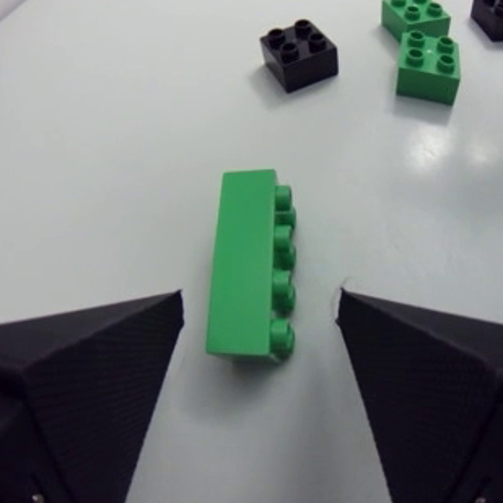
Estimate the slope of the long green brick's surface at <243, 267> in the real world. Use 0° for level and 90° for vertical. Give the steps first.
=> Normal (right, down, forward): [-0.22, -0.37, -0.90]
Up: [-0.20, -0.37, -0.91]
Result: 1°
